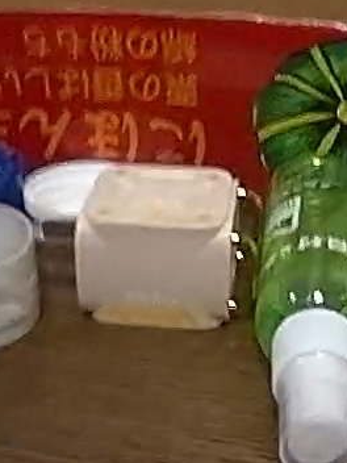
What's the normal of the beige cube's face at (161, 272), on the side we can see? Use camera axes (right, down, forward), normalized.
[-0.12, 0.41, -0.91]
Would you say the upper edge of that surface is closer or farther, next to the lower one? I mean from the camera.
closer
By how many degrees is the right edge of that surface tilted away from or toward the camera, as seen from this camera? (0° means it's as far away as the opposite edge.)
8° toward
